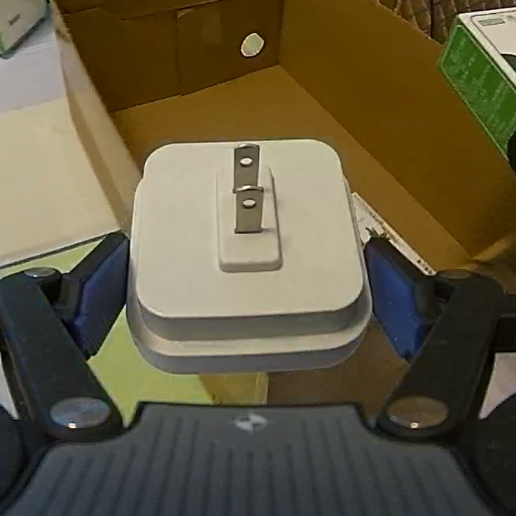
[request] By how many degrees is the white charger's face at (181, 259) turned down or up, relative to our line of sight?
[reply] 32° up
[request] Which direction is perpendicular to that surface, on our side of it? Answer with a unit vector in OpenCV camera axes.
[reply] x=0.02, y=-0.53, z=-0.85
